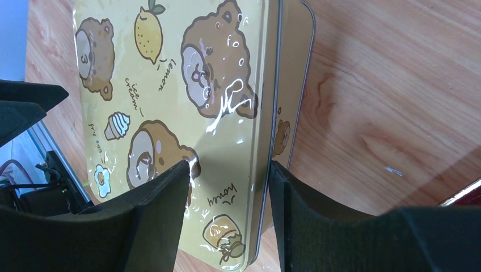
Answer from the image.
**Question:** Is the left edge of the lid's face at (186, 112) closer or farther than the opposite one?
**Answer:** Farther

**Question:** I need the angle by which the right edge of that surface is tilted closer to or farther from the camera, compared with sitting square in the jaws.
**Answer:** Closer to the camera by 32°

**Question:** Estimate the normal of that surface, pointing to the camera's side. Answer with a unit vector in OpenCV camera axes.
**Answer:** (-0.53, 0.17, -0.83)

